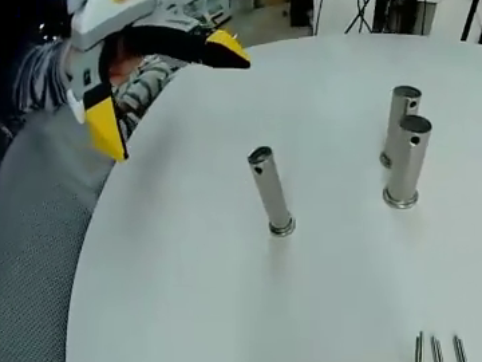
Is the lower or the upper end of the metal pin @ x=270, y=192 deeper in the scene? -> Lower
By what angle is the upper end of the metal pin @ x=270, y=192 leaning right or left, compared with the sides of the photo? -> 17 deg left
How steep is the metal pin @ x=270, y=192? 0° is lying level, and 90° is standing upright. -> 89 deg
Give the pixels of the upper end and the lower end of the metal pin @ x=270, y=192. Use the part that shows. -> x=257, y=148 and x=285, y=236
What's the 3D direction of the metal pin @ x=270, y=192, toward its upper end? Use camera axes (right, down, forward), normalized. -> [-0.30, -0.68, -0.66]
